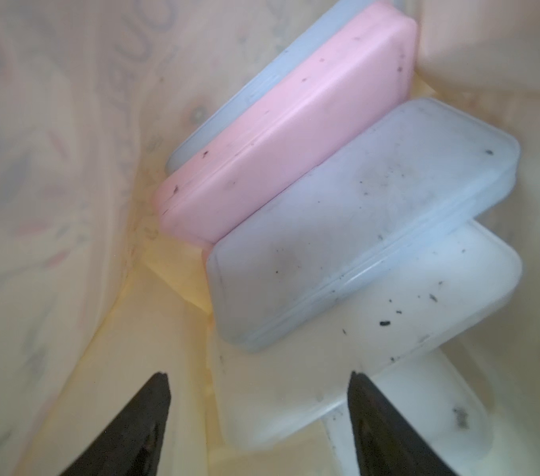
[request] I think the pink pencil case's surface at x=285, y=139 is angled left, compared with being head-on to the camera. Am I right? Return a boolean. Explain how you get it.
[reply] Normal (right, down, forward): x=0.28, y=0.74, z=-0.62
Result: False
